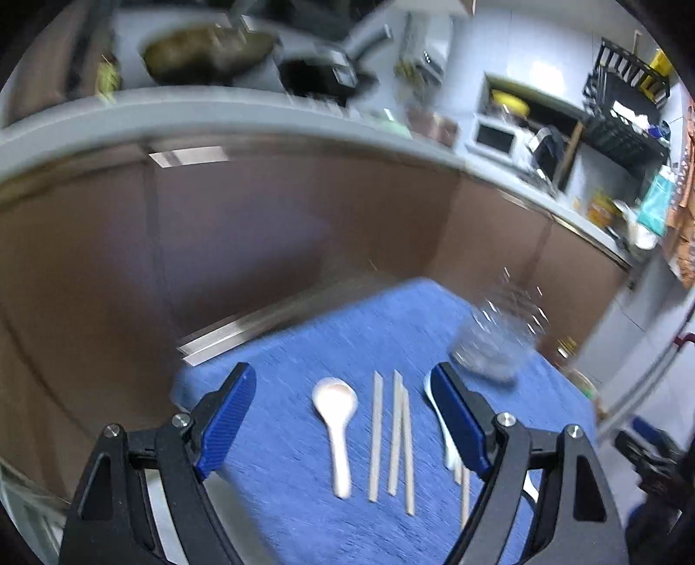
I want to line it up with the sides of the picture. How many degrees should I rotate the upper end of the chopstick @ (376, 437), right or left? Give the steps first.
Ends: upper (378, 371); lower (372, 501)
Result: Turn it 3° left.
